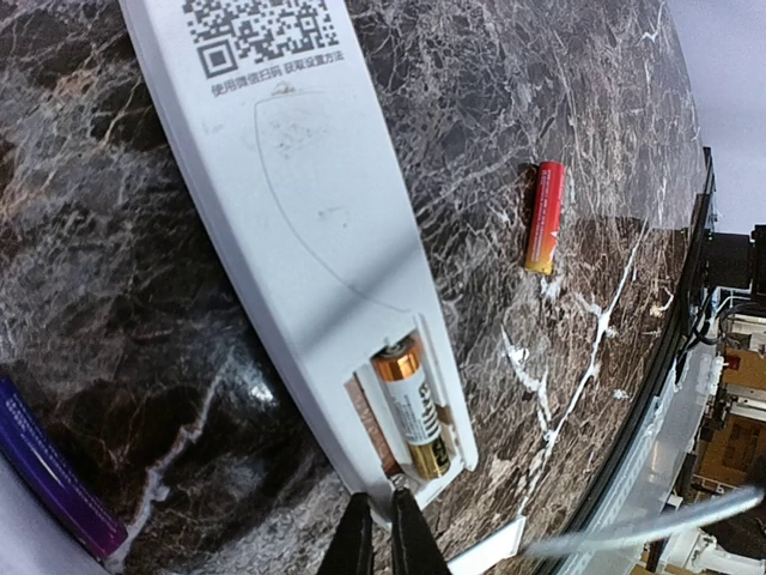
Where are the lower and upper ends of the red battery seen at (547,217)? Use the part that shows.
(538,272) and (554,162)
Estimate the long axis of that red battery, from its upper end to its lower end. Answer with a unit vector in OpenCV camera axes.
(-0.21, 0.98, -0.02)
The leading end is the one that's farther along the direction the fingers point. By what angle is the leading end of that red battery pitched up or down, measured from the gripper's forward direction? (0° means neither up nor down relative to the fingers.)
65° up
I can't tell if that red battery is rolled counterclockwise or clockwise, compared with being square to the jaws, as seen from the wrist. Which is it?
Clockwise
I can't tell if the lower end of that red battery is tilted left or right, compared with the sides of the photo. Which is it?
Left
